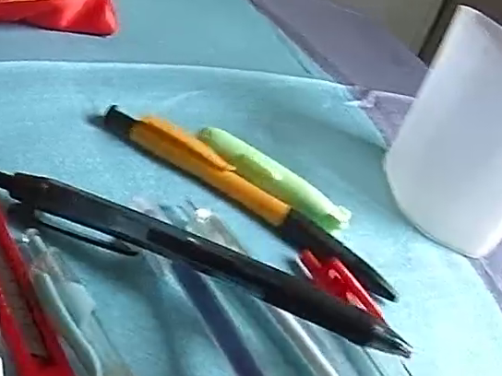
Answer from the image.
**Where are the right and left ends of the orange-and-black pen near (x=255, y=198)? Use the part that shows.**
(x=394, y=299) and (x=107, y=111)

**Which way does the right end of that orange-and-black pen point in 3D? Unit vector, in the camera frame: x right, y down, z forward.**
[0.85, 0.52, -0.12]

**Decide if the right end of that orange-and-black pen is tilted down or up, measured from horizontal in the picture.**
Down

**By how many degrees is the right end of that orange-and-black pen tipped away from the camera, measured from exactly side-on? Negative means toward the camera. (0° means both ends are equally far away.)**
-6

